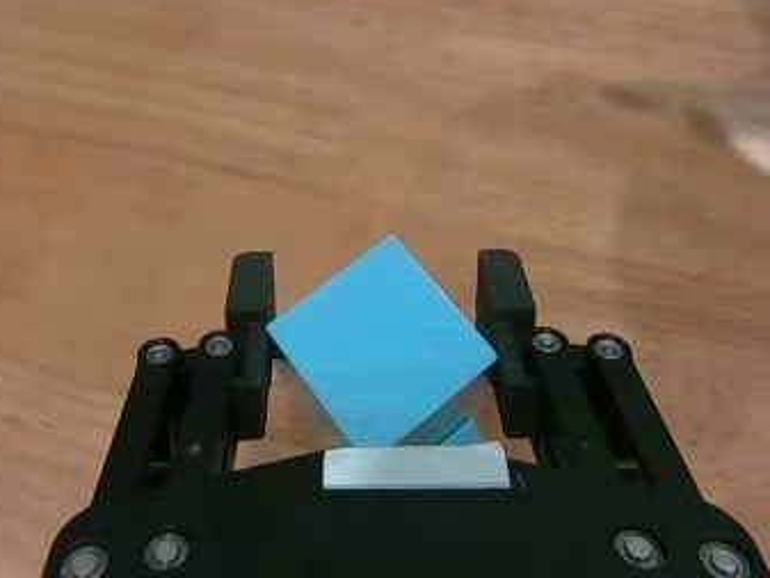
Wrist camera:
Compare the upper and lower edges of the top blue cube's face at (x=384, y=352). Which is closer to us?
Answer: lower
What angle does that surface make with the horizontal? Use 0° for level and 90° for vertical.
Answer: 4°
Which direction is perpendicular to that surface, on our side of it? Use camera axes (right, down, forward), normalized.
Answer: (-0.01, -0.44, -0.90)
